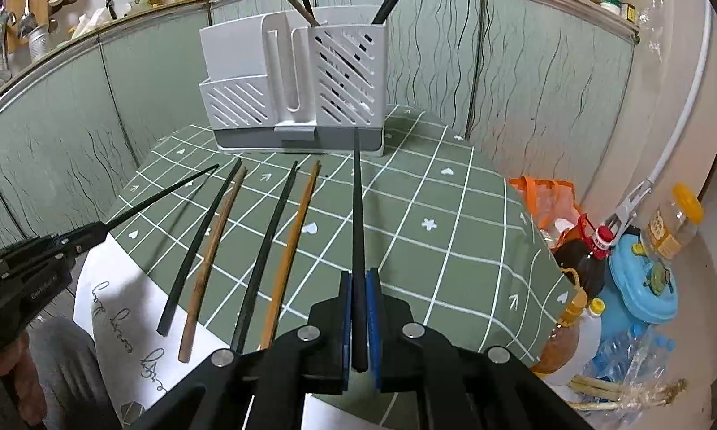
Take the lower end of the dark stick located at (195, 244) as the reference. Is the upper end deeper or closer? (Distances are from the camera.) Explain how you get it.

Ends: upper (240, 158); lower (160, 334)
Axis, lower to upper (right, down, forward): [0.01, -0.70, 0.71]
Result: deeper

